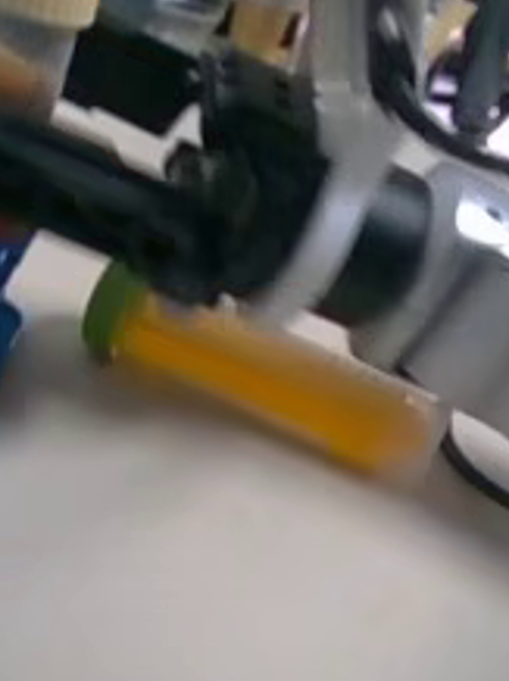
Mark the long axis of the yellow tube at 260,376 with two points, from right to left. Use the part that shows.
435,448 and 87,305
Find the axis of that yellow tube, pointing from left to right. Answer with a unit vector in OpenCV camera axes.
(0.92, 0.38, -0.09)
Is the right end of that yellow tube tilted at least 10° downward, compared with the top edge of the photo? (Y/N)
Y
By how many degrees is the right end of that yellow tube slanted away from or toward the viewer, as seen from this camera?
Toward the viewer by 4°.
